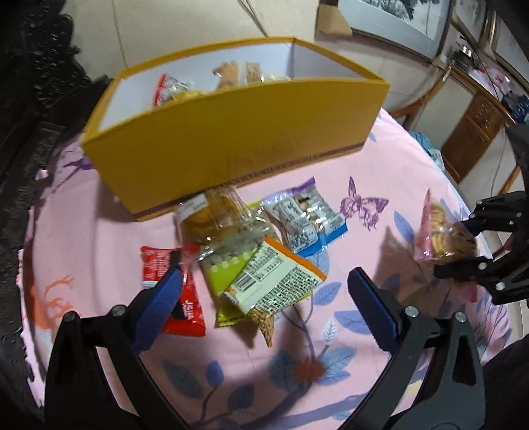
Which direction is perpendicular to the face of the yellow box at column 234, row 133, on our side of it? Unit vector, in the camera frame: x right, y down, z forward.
[0.40, 0.80, -0.44]

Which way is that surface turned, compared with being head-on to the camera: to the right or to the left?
Right.

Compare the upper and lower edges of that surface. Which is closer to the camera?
Upper.

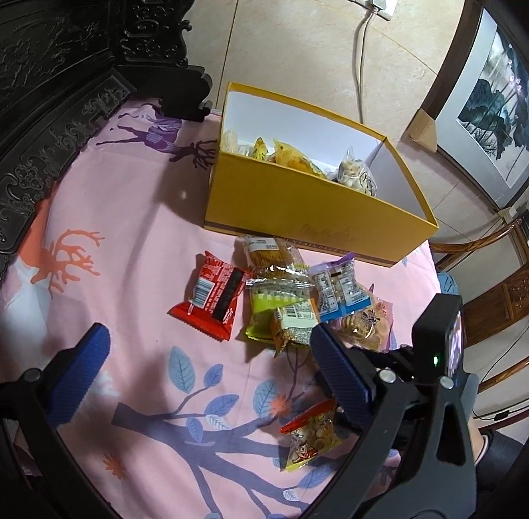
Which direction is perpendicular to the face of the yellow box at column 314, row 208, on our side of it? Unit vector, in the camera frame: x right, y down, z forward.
[0.00, 0.86, -0.51]

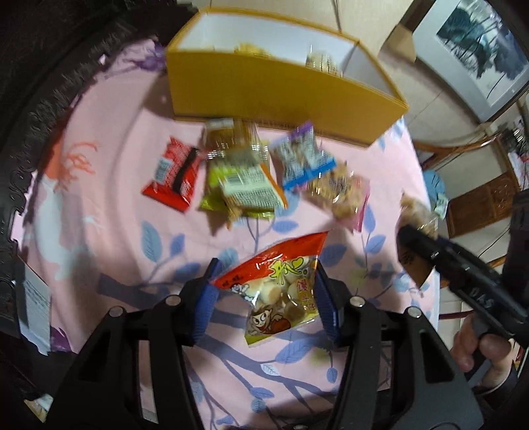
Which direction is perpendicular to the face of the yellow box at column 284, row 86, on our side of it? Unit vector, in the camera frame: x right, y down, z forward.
[0.01, 0.96, -0.30]

